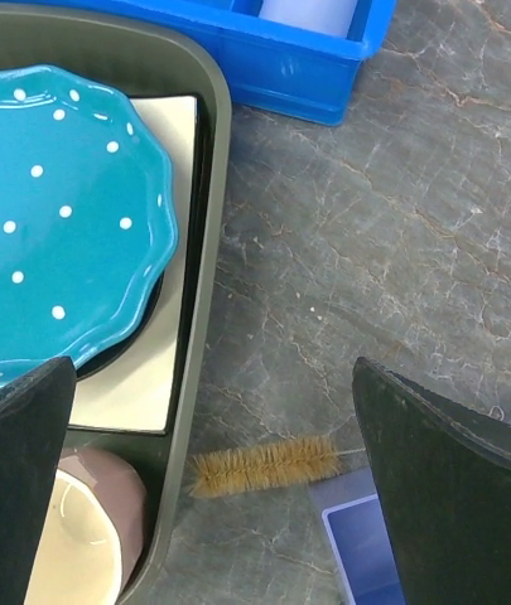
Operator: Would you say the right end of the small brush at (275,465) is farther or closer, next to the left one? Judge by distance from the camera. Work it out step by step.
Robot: Ends: right (364,449); left (189,480)
Axis, left to right (right, down, forward): x=0.98, y=-0.14, z=0.16
Result: Farther
